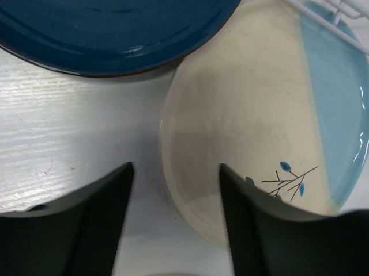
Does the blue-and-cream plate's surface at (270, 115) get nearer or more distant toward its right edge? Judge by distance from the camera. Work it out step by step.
Normal (right, down, forward): [0.30, 0.17, -0.94]
Result: more distant
